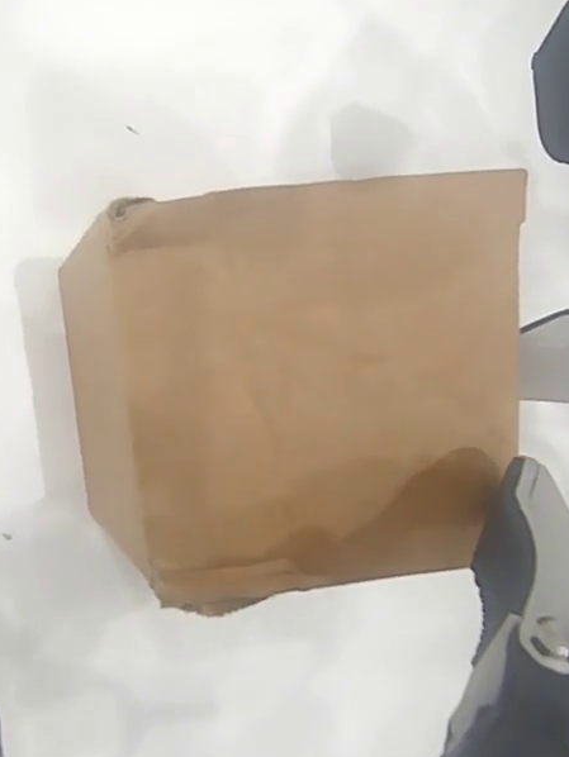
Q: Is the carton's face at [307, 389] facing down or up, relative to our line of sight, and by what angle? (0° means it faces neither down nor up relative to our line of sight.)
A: down by 3 degrees
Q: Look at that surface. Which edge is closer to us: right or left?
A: left
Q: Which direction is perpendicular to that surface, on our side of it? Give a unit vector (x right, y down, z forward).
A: [0.27, 0.04, -0.96]
